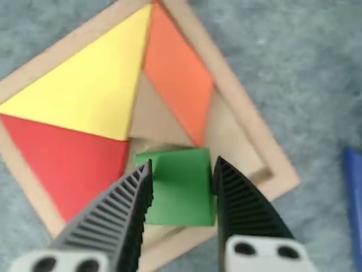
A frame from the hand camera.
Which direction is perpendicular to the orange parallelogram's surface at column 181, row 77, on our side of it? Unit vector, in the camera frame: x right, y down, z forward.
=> [-0.07, 0.04, -1.00]
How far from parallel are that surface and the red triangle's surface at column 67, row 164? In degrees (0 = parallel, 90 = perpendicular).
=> 2 deg
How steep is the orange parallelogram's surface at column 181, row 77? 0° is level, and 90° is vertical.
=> 2 deg
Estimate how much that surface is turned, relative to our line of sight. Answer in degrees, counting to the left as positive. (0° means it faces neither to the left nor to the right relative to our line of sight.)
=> 4
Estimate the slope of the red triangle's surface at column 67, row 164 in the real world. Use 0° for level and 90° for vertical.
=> 0 deg
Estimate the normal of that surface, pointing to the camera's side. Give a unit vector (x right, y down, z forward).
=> [-0.07, 0.00, -1.00]
